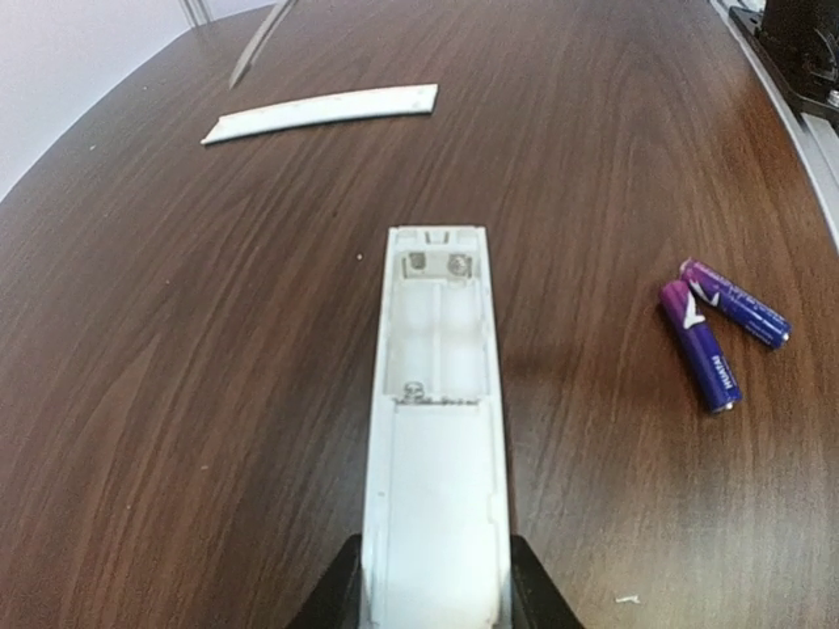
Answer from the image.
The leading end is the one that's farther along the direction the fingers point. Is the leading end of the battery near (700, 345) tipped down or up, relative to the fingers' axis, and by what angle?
up by 32°

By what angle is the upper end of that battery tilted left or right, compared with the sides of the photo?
left by 26°

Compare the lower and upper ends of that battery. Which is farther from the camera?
the upper end

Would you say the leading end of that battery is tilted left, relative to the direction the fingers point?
yes

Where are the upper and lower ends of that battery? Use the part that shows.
(668, 283) and (729, 408)

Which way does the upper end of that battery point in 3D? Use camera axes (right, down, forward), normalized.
(-0.15, -0.80, 0.58)

